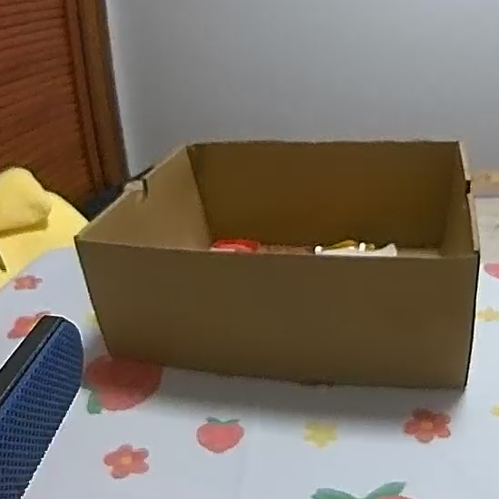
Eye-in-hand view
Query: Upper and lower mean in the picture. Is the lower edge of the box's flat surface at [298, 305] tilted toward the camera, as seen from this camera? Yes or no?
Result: no
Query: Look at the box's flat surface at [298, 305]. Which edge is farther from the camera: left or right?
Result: the left edge
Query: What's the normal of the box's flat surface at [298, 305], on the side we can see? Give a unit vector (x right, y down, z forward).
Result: x=-0.28, y=0.53, z=-0.80
